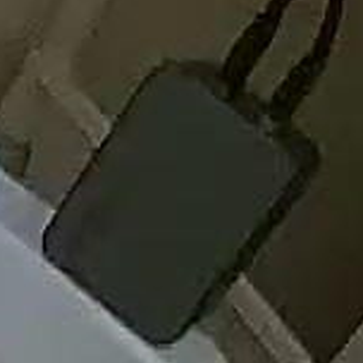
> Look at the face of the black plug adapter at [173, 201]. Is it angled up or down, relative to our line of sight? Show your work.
Normal (right, down, forward): x=-0.22, y=0.15, z=-0.96
Result: down
